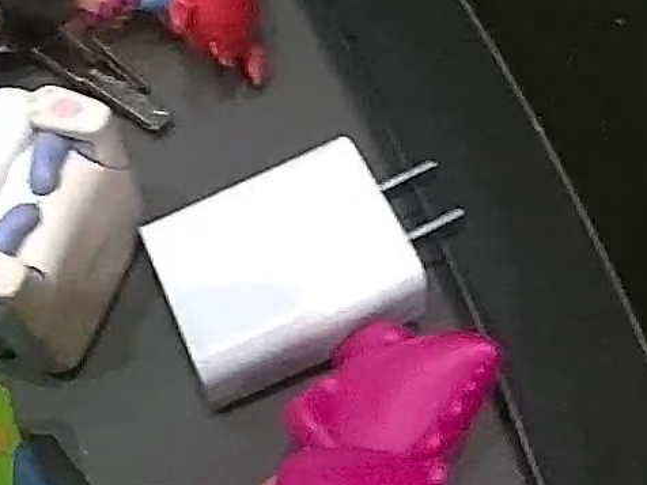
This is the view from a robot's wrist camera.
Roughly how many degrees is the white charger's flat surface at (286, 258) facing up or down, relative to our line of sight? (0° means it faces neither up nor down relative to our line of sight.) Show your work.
Normal (right, down, forward): (0.02, -0.43, -0.90)
Result: 25 deg up
